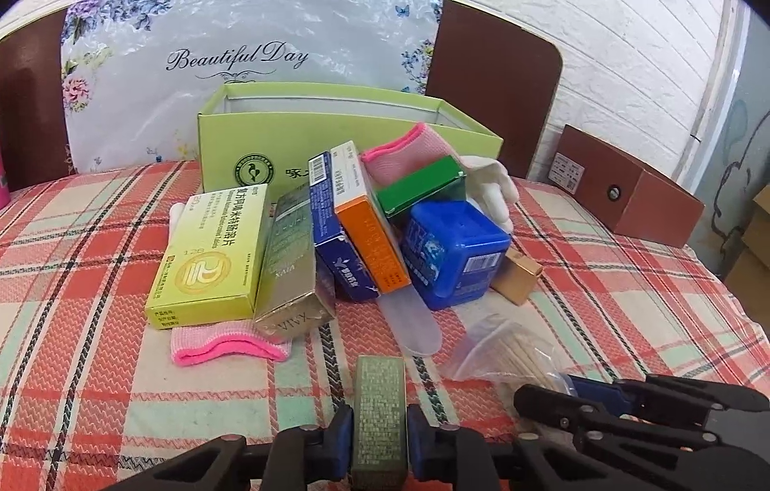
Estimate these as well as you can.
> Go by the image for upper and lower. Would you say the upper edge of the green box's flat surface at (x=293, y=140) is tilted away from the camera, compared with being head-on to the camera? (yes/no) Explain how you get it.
Normal (right, down, forward): (0.25, 0.59, -0.77)
Result: No.
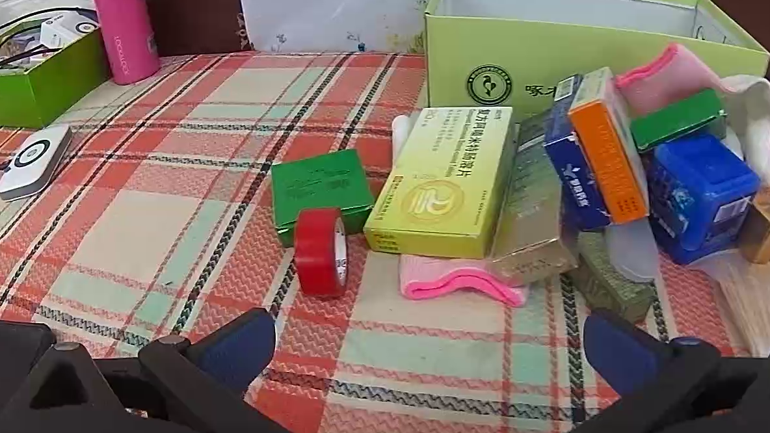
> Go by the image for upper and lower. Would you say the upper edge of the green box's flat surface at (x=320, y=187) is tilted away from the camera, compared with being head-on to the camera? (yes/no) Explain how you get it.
Normal (right, down, forward): (-0.10, -0.73, -0.68)
Result: Yes.
